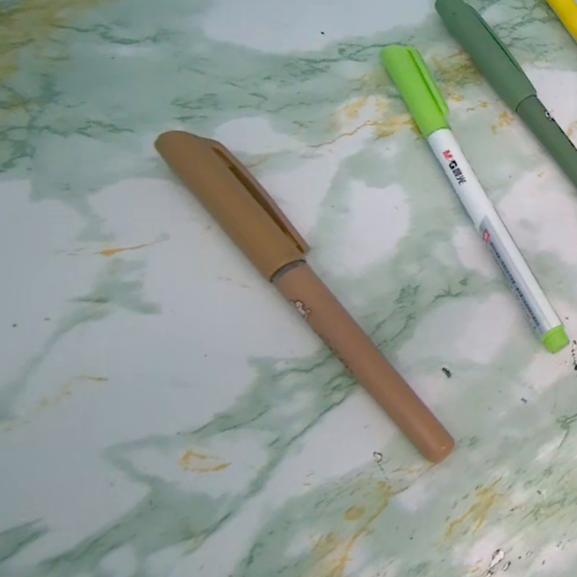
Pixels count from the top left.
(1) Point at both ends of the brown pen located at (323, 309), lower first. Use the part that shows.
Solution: (444, 457) and (176, 128)
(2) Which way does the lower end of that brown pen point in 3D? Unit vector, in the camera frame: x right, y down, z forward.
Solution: x=0.53, y=0.77, z=-0.36
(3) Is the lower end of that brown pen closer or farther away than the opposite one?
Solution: Closer.
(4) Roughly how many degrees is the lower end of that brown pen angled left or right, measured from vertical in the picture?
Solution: Right by 39 deg.
